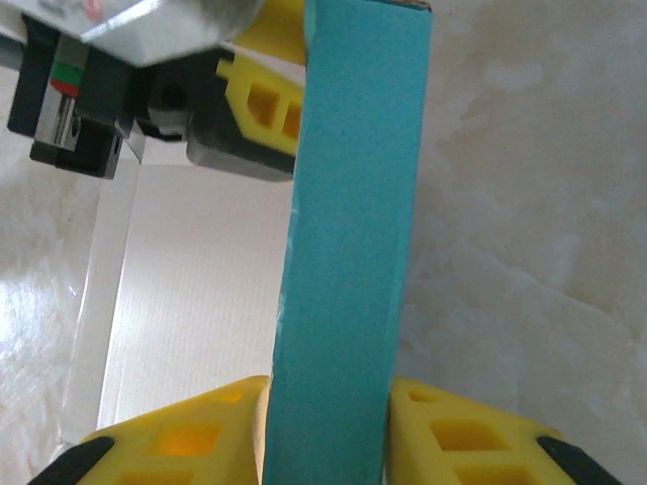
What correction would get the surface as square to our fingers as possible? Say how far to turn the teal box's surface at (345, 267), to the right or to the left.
turn it left by 3 deg
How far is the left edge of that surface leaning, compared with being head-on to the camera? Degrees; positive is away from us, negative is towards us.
-6
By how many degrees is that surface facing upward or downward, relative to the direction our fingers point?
up by 30 deg
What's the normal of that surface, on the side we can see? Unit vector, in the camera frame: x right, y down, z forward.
[0.04, -0.09, -1.00]
